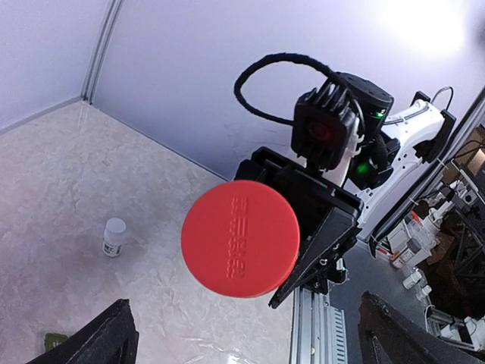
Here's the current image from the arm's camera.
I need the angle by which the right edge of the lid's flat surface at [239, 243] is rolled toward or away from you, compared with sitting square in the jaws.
9 degrees toward

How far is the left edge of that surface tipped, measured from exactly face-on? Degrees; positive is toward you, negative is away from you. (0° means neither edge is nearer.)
-10

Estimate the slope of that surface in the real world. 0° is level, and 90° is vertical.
51 degrees

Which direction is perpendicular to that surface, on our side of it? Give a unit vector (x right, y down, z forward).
[-0.17, -0.33, -0.93]

